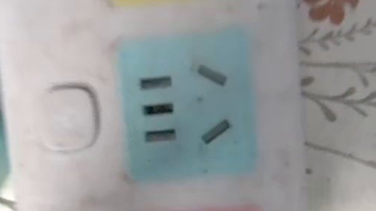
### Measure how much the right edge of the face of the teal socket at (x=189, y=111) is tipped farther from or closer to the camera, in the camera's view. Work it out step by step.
Normal (right, down, forward): (-0.07, 0.02, -1.00)
Result: closer by 4 degrees

